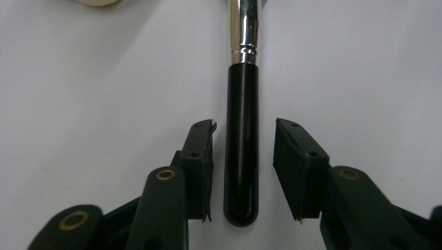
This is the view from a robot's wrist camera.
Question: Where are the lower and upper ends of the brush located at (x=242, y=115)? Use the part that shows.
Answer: (x=239, y=226) and (x=245, y=0)

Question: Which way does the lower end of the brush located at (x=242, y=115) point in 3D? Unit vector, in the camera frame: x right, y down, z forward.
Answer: x=-0.04, y=0.97, z=-0.22

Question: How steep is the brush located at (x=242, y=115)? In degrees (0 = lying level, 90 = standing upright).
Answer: 2 deg.

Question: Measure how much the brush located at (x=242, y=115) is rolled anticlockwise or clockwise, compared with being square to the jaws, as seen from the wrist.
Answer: Clockwise by 3 deg.

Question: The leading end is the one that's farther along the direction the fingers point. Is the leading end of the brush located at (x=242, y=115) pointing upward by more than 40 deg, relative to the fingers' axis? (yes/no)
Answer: Yes.

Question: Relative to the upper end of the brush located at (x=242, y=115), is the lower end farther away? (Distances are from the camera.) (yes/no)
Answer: No.

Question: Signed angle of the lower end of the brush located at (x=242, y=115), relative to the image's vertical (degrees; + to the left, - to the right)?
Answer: 1

